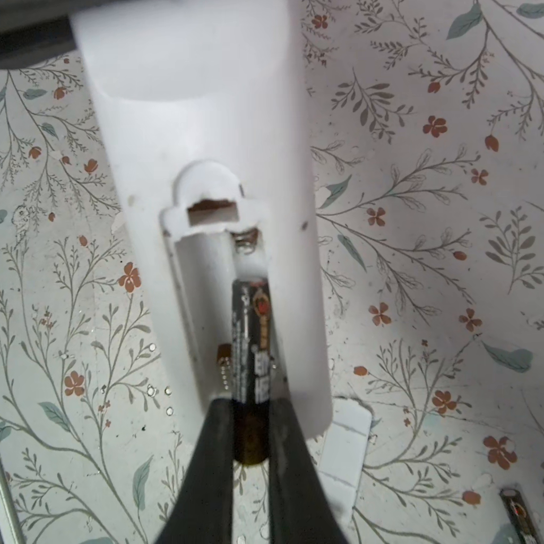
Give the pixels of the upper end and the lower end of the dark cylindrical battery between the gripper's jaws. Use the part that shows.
<249, 279> and <252, 465>

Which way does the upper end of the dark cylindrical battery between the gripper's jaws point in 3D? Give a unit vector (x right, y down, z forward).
(-0.01, -0.99, -0.13)

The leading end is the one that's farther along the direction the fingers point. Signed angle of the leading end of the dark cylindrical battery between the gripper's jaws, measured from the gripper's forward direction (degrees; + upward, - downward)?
62

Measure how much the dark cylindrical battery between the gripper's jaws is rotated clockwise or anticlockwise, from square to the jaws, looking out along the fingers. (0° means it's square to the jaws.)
1 degree anticlockwise

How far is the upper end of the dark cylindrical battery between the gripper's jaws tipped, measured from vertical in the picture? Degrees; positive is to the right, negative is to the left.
-1

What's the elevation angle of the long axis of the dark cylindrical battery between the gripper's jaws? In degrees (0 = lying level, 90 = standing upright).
16 degrees

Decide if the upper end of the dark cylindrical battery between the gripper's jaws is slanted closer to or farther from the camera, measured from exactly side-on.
closer to the camera

